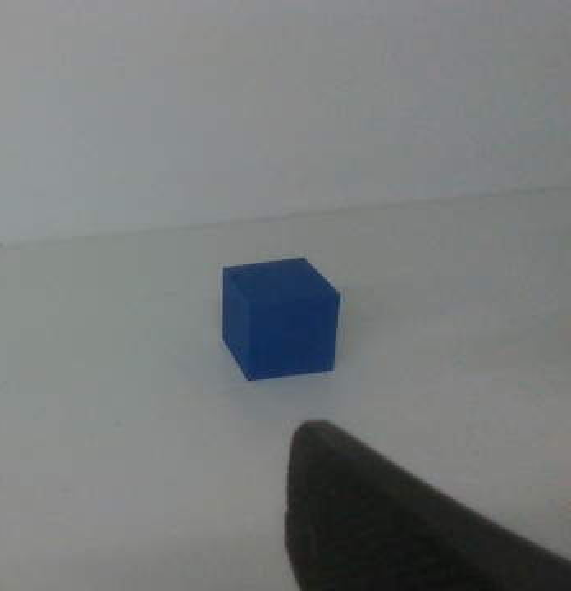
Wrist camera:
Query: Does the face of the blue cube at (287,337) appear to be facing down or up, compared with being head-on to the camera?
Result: down
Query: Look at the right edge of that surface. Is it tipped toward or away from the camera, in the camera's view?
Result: away
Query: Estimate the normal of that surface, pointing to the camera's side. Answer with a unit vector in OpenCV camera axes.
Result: x=0.34, y=0.47, z=-0.82
